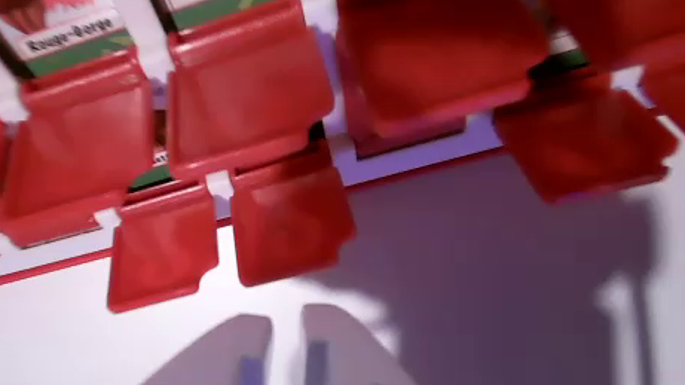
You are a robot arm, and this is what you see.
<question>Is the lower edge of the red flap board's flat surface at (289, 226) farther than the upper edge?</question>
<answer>No</answer>
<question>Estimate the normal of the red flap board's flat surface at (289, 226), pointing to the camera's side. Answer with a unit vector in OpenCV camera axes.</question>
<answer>(-0.11, -0.65, -0.75)</answer>
